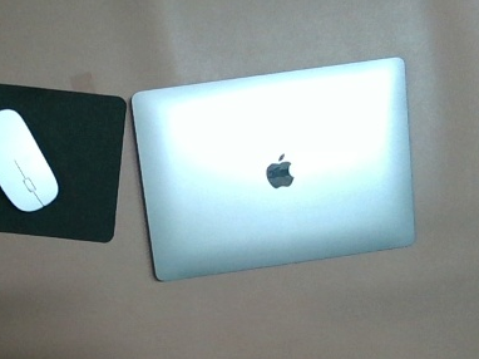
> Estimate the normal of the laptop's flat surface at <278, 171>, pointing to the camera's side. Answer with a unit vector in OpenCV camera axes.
x=0.22, y=-0.01, z=-0.98
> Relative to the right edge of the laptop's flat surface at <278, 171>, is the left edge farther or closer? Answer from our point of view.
closer
